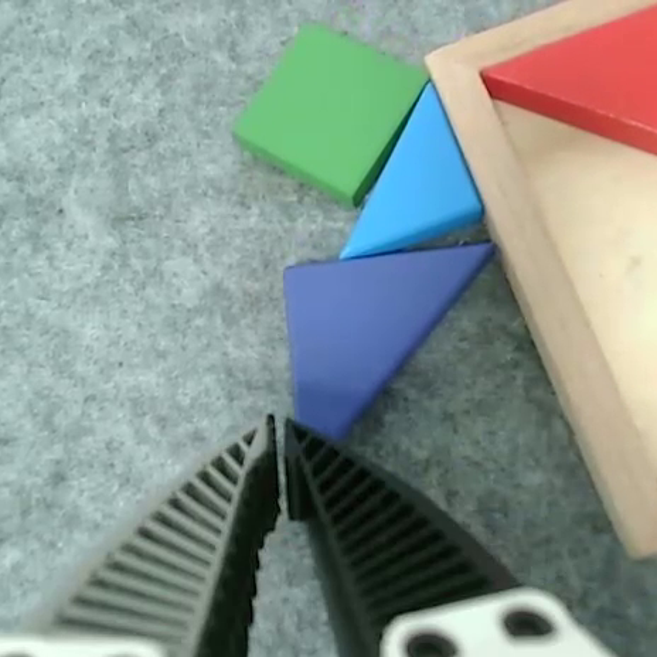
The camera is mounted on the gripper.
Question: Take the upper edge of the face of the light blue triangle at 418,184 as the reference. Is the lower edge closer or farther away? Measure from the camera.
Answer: closer

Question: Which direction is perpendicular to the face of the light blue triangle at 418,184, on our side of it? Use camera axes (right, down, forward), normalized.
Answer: [-0.16, -0.24, -0.96]

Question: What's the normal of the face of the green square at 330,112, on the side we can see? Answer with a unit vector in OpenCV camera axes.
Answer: [-0.14, -0.24, -0.96]

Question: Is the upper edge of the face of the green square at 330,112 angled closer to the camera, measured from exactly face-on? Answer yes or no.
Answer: no

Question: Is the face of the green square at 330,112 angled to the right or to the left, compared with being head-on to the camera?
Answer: left

